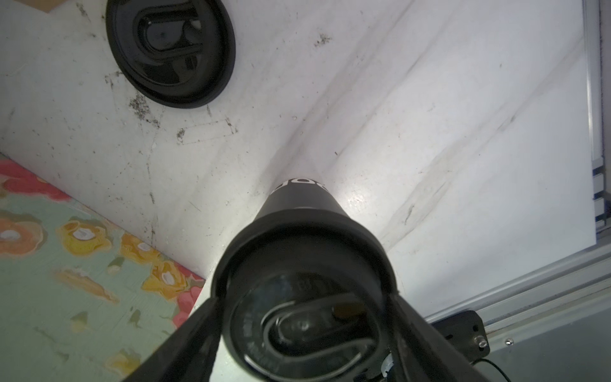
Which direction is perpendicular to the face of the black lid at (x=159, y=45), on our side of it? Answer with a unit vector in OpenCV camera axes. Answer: [0.09, 0.29, -0.95]
